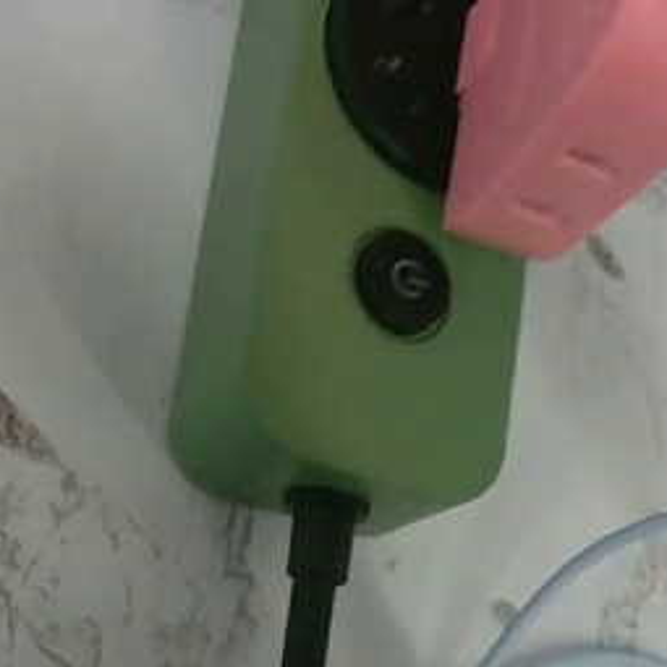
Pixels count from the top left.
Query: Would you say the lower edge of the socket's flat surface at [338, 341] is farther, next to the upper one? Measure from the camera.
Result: No
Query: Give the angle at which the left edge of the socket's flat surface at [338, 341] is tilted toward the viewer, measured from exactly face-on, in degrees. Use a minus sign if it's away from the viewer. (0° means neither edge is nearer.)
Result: 30
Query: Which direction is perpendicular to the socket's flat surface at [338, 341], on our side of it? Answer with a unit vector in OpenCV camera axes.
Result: (0.47, -0.29, -0.83)
